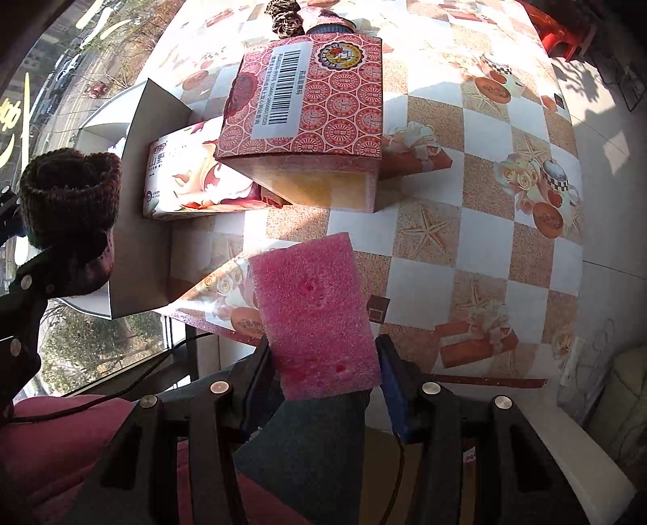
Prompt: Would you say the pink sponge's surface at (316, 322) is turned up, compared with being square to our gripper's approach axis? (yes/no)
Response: yes

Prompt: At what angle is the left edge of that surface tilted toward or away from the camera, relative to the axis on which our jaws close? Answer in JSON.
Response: {"direction": "away", "degrees": 5}

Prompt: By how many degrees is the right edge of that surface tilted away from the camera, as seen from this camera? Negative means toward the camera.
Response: -7

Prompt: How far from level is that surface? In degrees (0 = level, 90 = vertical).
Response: 8°

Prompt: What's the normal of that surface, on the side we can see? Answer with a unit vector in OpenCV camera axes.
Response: (-0.09, -0.10, -0.99)

